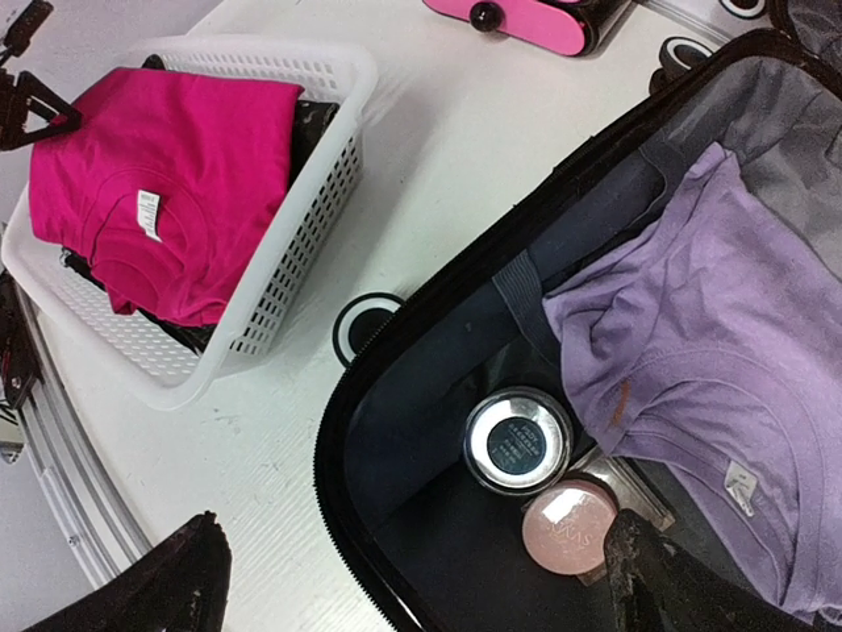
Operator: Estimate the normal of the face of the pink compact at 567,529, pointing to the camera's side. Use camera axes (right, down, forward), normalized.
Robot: x=-0.40, y=-0.17, z=-0.90
